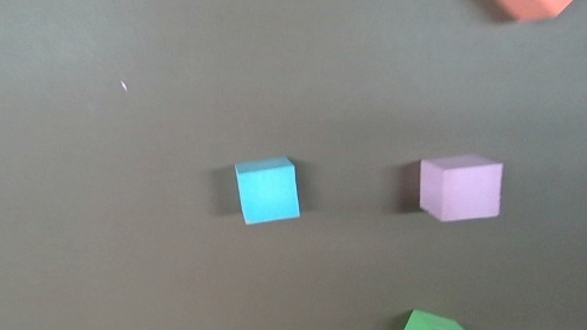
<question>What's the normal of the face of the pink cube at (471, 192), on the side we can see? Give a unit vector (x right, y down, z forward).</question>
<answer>x=0.15, y=0.16, z=-0.98</answer>
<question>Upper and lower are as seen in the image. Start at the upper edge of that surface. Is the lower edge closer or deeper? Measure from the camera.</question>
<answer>Deeper.</answer>
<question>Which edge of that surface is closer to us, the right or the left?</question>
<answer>Left.</answer>
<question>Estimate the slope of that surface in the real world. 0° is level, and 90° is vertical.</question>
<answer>2°.</answer>
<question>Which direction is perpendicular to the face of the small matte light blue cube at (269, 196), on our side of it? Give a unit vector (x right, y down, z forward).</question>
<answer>x=0.16, y=0.17, z=-0.97</answer>
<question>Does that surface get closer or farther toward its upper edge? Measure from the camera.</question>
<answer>Closer.</answer>
